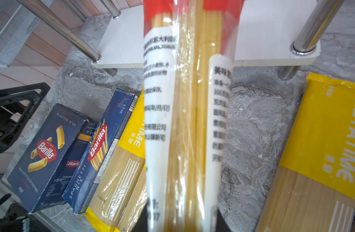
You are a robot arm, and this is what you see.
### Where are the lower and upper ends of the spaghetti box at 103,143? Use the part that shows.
70,213 and 128,91

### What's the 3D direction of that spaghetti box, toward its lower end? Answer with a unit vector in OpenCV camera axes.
(-0.36, 0.91, -0.20)

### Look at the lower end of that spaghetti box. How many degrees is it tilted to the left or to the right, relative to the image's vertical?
25 deg left

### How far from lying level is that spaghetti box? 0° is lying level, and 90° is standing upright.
0 deg

